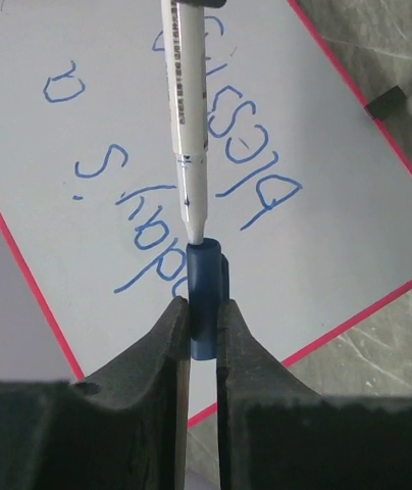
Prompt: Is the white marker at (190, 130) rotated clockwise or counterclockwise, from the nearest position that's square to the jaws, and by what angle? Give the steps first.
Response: Ends: upper (184, 0); lower (196, 244)
Axis, lower to upper (right, down, forward): (-0.03, -0.86, -0.51)
Fingers: (0.04, -0.77, 0.64)
Result: 1 deg counterclockwise

